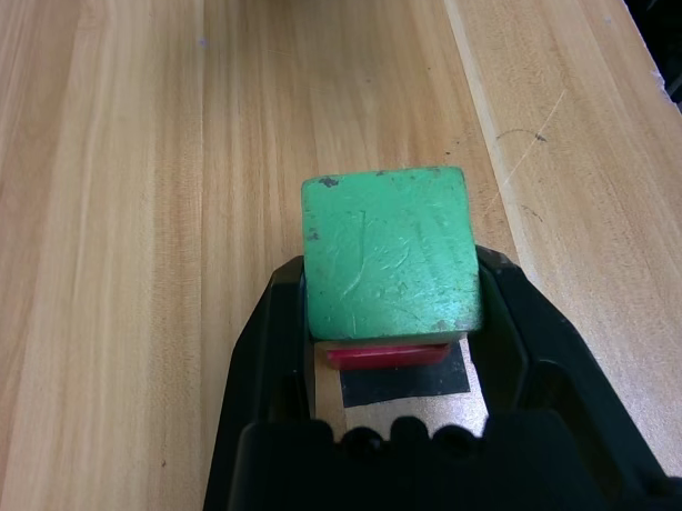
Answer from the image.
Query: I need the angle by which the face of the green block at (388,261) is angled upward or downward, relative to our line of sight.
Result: 13 degrees up.
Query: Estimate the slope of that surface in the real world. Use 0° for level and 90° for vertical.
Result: 6 degrees.
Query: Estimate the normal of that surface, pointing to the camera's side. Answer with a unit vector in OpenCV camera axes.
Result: (-0.05, -0.24, -0.97)
